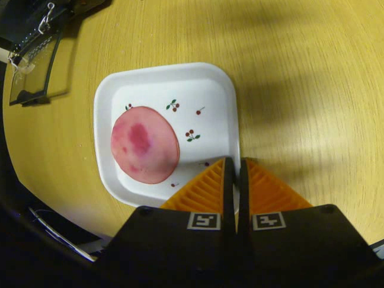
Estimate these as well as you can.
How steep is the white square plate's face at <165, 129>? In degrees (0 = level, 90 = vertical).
2°
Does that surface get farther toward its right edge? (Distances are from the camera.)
no
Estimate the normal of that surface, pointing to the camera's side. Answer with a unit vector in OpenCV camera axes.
[-0.36, 0.14, -0.92]
